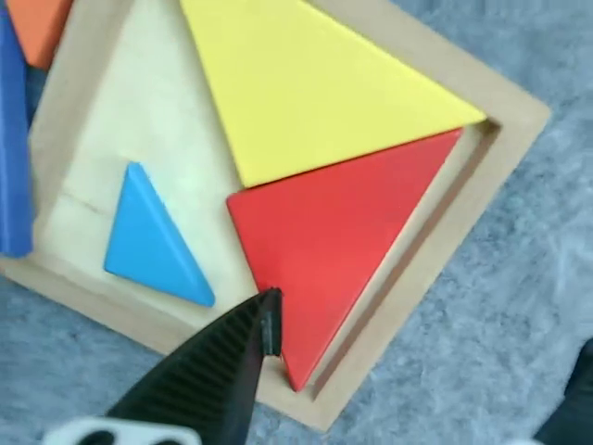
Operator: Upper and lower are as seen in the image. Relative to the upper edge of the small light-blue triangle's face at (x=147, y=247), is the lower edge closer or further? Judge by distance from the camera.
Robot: Further
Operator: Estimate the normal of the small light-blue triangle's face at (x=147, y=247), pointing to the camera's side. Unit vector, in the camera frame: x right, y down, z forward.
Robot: (-0.04, 0.28, -0.96)
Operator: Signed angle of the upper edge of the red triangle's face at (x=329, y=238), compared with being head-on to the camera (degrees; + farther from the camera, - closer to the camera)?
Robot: -20
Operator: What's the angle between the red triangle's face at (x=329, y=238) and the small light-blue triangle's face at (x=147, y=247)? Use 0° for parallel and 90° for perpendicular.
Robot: 2 degrees
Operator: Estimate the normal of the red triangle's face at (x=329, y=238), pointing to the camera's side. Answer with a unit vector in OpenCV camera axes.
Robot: (-0.07, 0.30, -0.95)
